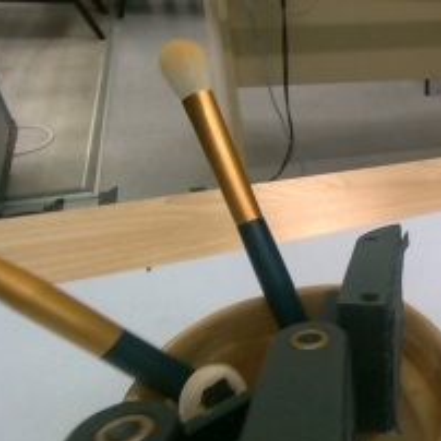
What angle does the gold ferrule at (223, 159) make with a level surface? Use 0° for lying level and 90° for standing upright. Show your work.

Ends: upper (194, 92); lower (250, 221)
Axis, lower to upper (right, down, forward): (-0.38, -0.92, 0.08)
Up: (-0.14, -0.81, -0.56)
Result: 49 degrees.

